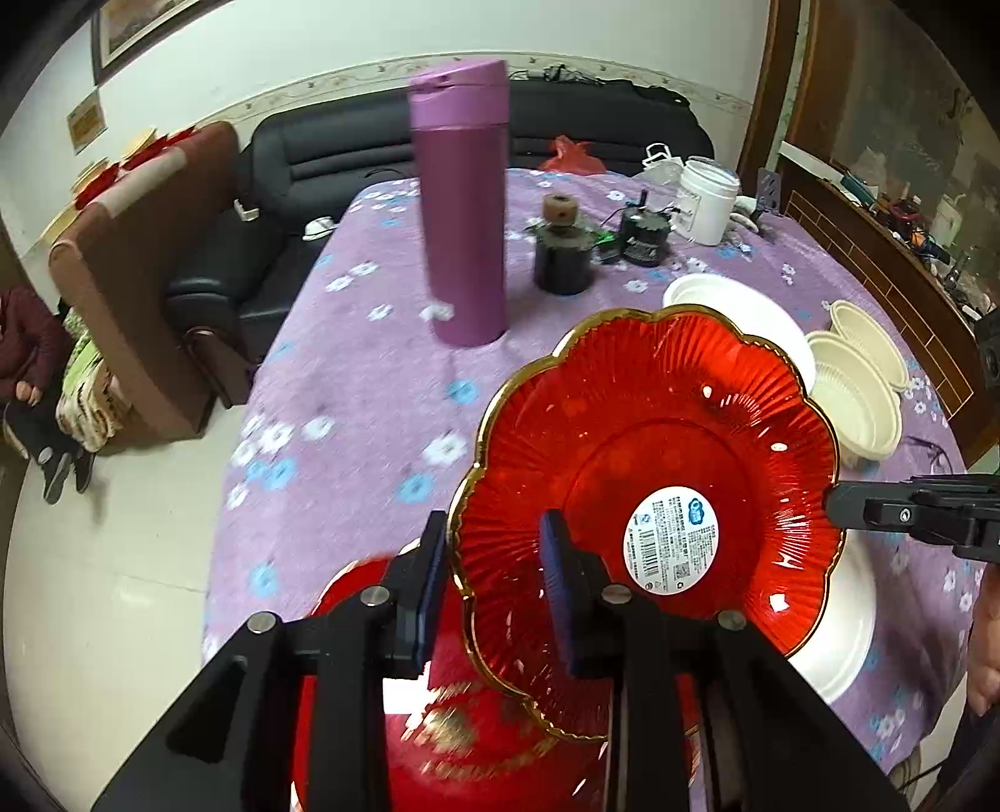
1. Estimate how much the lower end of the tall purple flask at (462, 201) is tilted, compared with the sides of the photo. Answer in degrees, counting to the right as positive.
1
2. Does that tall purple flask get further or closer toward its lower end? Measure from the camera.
Further
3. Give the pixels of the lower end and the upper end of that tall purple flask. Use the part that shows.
(467, 346) and (462, 60)
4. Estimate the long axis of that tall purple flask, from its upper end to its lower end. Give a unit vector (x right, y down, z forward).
x=-0.03, y=0.69, z=0.72
